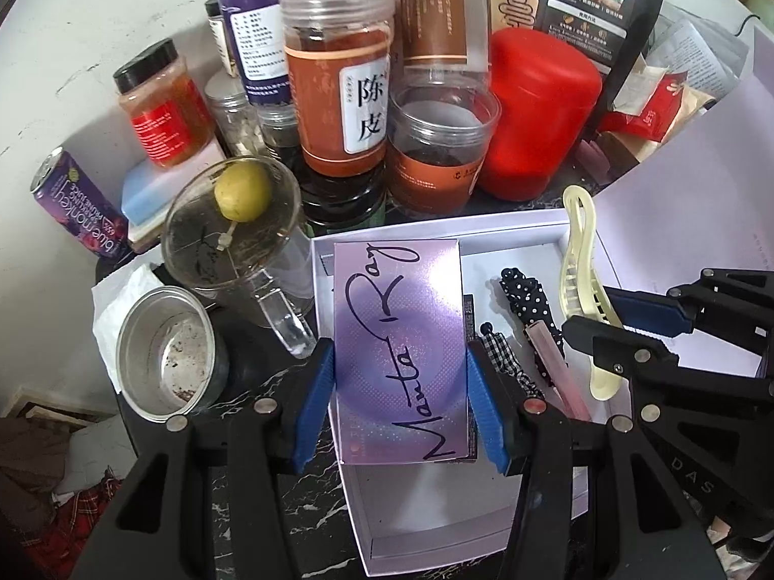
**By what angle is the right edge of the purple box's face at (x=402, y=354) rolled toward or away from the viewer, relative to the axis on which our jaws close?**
2 degrees away.

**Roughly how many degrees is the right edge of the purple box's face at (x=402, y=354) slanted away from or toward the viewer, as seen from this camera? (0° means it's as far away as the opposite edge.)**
4 degrees away.

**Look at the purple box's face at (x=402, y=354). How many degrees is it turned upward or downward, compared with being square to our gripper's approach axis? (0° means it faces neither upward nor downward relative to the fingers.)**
30 degrees up.

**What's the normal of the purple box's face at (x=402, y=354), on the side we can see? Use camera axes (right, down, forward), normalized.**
x=0.02, y=-0.17, z=-0.99

